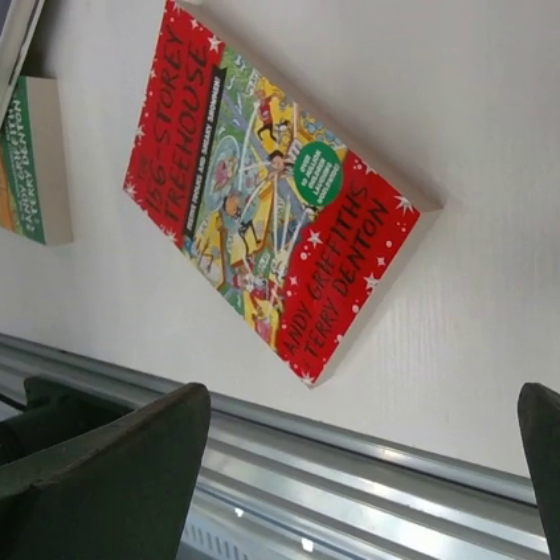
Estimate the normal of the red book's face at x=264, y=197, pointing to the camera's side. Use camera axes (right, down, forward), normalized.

x=-0.68, y=0.20, z=-0.70

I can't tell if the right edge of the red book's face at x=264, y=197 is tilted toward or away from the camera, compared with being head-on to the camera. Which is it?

toward

